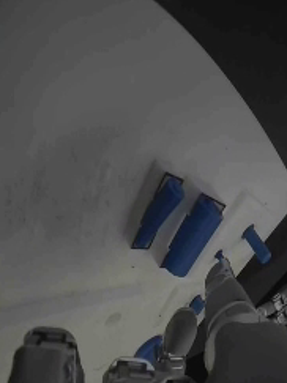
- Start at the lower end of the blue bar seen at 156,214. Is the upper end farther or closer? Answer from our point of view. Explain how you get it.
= Ends: upper 178,180; lower 135,250
Axis, lower to upper (right, down, forward): (0.46, -0.73, -0.51)
Result: Closer
